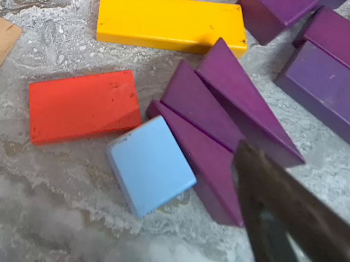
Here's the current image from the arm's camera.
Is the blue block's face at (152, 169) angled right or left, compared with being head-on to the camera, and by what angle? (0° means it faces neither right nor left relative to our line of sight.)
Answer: 9° right.
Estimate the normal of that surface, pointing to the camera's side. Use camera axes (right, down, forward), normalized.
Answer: x=0.22, y=-0.18, z=-0.96
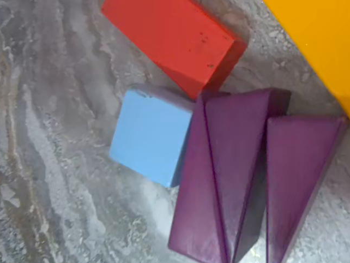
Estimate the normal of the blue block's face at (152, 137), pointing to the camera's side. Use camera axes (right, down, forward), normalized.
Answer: x=-0.51, y=0.07, z=-0.86
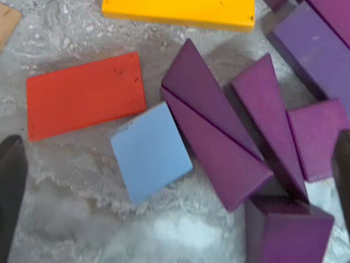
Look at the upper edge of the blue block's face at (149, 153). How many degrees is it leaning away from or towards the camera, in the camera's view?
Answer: 3° towards the camera.
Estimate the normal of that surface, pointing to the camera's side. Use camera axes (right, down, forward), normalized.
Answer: x=0.03, y=0.01, z=-1.00
